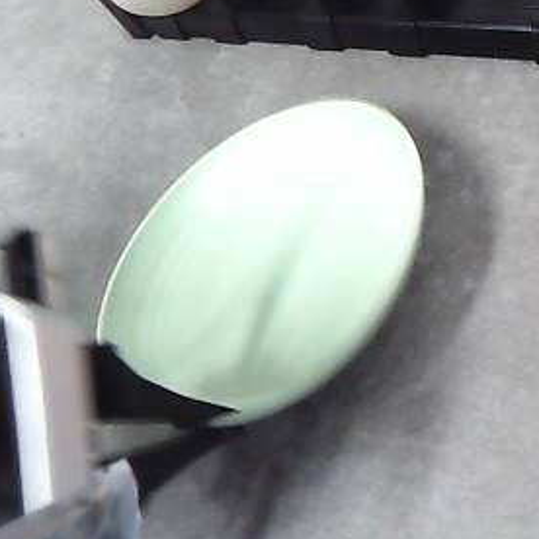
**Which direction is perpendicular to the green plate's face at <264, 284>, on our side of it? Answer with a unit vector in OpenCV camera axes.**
x=-0.50, y=-0.47, z=-0.73

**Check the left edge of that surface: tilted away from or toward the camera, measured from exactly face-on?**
away

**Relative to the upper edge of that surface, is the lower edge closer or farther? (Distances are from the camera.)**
closer

